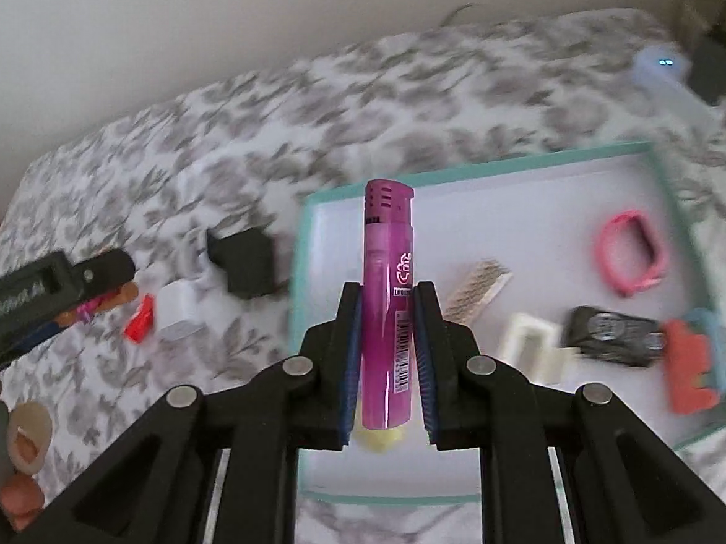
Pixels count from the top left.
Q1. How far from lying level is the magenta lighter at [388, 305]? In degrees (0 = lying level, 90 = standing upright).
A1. 23 degrees

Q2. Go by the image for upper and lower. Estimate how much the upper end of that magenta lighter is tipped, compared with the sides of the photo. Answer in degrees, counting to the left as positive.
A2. -1

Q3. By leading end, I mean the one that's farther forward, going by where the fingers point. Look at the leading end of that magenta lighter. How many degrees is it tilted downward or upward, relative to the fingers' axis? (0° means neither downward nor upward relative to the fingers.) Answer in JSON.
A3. {"direction": "up", "degrees": 65}

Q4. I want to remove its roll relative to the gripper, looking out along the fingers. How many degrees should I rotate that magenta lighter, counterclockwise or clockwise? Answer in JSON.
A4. {"turn": "CCW", "degrees": 1}

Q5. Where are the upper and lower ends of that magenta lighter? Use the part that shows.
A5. [391, 179] and [385, 429]

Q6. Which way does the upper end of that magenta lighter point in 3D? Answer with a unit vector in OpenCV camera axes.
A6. x=0.03, y=-1.00, z=-0.04

